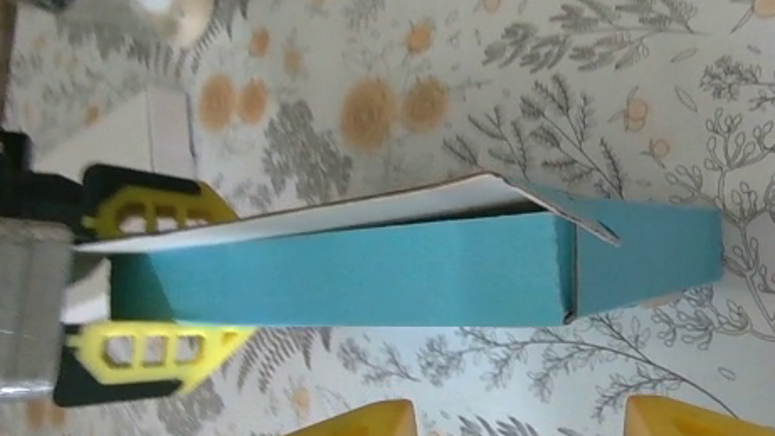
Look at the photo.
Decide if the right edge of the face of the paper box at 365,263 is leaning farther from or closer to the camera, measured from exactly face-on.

Closer to the camera

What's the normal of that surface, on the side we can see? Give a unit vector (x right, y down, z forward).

[-0.67, 0.06, -0.74]

